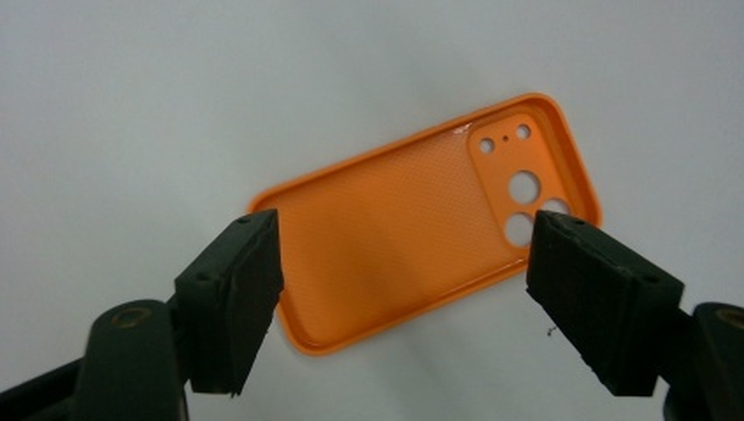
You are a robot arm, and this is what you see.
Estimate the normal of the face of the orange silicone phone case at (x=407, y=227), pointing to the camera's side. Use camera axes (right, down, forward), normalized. (0.12, -0.06, -0.99)
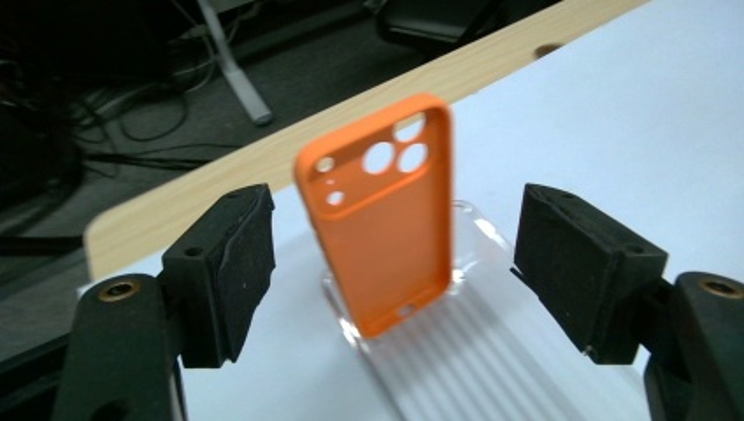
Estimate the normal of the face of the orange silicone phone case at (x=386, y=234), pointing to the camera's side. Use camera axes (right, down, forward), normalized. (0.47, 0.56, -0.68)
